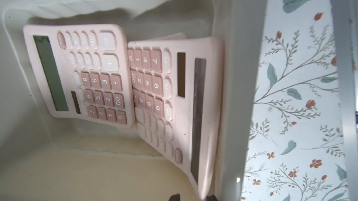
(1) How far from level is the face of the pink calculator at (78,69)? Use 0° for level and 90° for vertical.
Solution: 3°
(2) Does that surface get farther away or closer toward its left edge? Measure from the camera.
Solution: farther away
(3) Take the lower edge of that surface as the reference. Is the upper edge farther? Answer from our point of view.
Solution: no
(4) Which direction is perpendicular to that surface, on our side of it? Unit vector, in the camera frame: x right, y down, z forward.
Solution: [-0.29, 0.22, -0.93]
